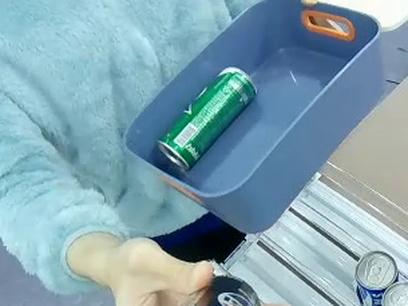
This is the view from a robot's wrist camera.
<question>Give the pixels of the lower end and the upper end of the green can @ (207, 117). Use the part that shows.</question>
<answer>(168, 159) and (248, 75)</answer>
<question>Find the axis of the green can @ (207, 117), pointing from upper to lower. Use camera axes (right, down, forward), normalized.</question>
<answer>[-0.65, 0.73, -0.22]</answer>
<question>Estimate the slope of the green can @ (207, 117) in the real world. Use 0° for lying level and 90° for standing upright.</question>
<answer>1°.</answer>
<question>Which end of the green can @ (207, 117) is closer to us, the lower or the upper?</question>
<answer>The lower end.</answer>
